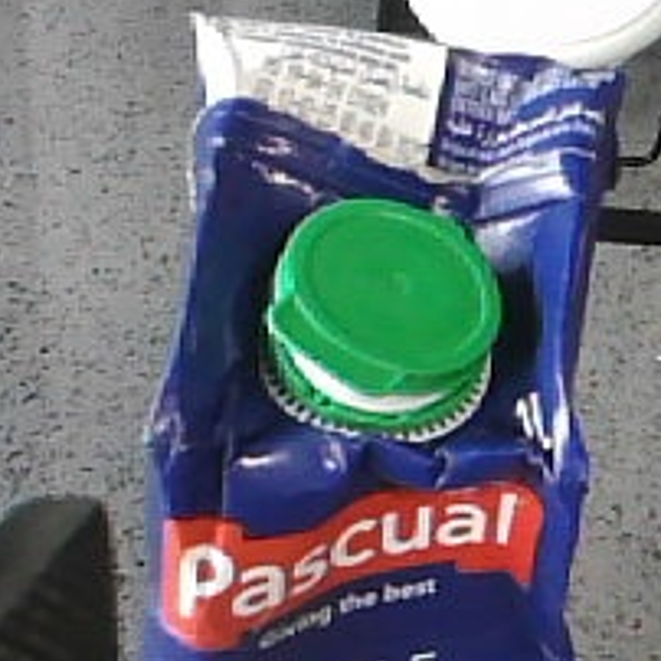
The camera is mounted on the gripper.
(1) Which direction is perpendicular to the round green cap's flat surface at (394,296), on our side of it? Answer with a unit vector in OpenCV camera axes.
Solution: (0.30, -0.58, -0.76)
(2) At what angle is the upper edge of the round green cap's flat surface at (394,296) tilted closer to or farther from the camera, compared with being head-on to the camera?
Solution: 39° farther from the camera.
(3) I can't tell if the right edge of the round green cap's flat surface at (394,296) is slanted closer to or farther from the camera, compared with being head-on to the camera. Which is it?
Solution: Farther from the camera.
